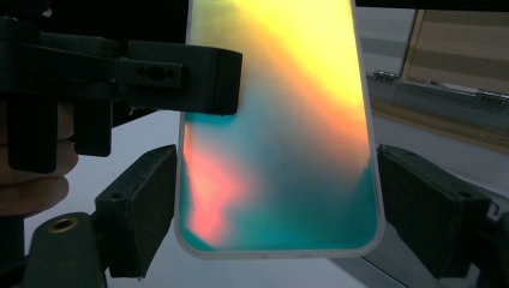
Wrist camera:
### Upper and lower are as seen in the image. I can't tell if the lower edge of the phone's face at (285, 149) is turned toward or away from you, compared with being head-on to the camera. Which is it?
Toward

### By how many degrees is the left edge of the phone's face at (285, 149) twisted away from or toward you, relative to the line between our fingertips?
0°

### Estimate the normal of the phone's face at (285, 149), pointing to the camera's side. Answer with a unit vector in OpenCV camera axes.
(0.01, -0.32, -0.95)

